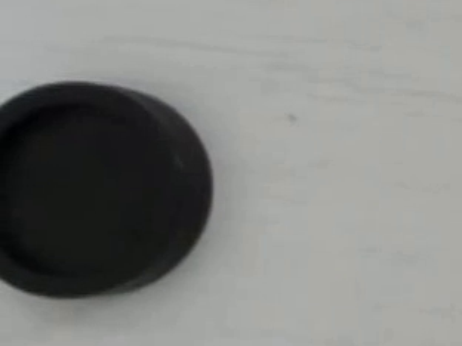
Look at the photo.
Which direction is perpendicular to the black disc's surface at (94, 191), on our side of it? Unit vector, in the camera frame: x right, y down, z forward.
x=-0.52, y=-0.05, z=-0.85

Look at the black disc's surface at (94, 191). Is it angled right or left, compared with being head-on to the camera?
Left.

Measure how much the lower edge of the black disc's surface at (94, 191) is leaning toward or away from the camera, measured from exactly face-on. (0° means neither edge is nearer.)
3 degrees toward the camera.

